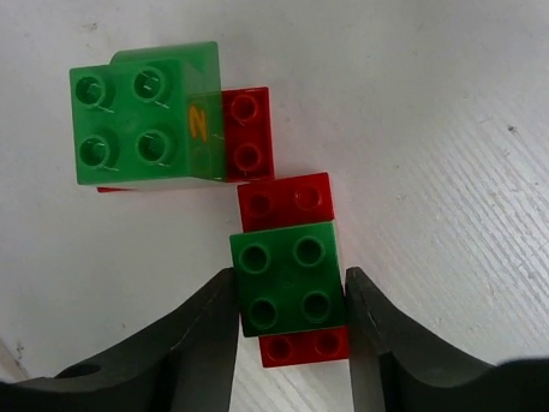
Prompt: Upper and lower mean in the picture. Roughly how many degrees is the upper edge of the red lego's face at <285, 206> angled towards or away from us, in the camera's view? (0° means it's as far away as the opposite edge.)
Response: 5° away from us

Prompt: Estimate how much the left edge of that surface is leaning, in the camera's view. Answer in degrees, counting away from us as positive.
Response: 6

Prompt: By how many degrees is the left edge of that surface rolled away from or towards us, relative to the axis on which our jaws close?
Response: 2° away from us

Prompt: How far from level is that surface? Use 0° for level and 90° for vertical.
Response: 6°

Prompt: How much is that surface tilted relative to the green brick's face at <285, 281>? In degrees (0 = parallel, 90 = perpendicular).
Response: 5°

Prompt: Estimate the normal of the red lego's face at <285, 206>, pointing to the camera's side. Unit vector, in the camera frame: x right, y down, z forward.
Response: [-0.12, -0.09, -0.99]

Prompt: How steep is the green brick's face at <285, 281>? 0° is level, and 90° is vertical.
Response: 2°

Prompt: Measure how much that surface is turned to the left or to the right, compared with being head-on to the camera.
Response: 6° to the left

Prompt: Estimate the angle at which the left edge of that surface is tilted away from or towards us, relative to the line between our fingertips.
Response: 2° away from us

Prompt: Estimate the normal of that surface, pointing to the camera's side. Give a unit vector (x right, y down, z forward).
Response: [-0.12, -0.01, -0.99]

